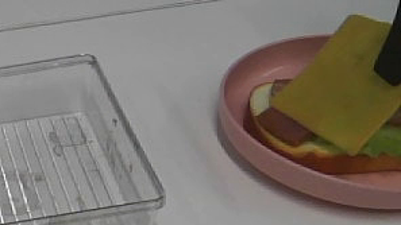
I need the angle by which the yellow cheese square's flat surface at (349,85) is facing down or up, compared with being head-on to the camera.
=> 8 deg up
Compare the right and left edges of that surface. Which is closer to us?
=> the right edge
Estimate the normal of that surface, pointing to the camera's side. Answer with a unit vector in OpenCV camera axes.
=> [-0.45, -0.11, -0.89]
